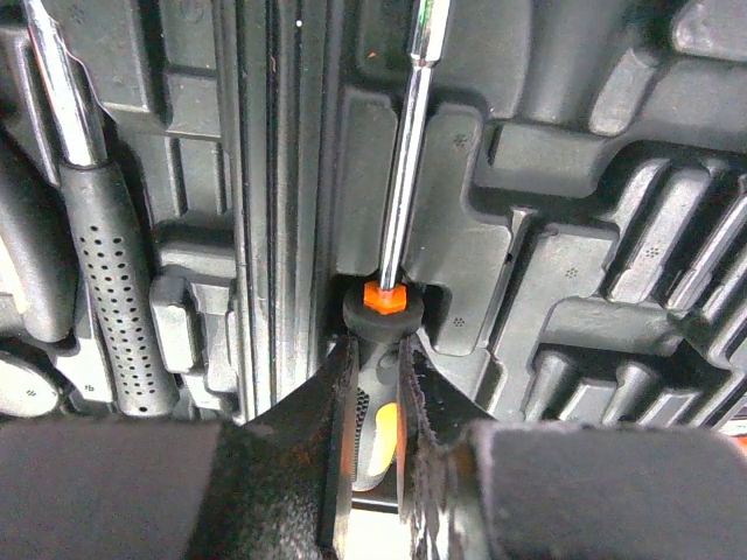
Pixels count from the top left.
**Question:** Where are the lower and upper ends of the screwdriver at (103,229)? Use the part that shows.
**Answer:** (154,417) and (41,0)

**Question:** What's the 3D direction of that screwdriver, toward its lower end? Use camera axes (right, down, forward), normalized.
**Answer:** (-0.11, 0.82, 0.57)

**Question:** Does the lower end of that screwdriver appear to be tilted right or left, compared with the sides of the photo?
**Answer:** right

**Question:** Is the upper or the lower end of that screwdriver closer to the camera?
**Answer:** upper

